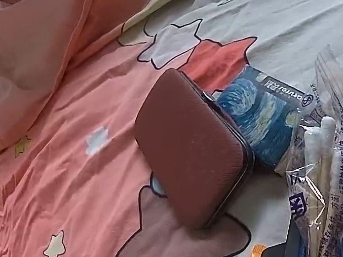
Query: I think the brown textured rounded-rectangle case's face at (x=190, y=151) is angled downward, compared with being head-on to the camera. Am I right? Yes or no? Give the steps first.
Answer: Normal (right, down, forward): x=-0.77, y=-0.20, z=-0.61
Result: No.
